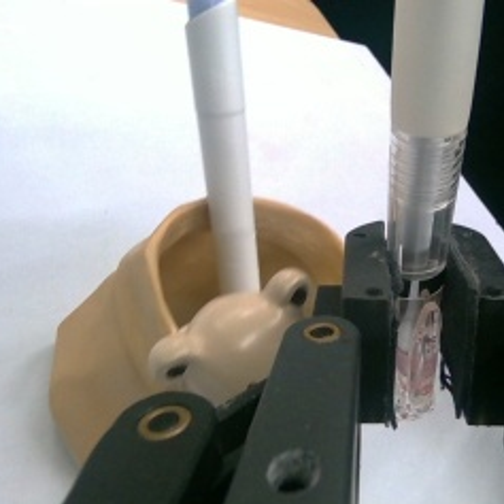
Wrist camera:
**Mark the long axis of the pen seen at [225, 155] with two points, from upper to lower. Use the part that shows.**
[208, 0] and [240, 292]

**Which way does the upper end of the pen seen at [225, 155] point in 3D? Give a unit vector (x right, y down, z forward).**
x=-0.08, y=-0.88, z=-0.47

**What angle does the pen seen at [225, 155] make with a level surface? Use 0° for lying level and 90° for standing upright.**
50 deg

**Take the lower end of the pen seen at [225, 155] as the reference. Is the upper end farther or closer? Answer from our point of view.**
closer

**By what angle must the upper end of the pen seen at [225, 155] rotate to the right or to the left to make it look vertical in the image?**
turn it right by 6 deg

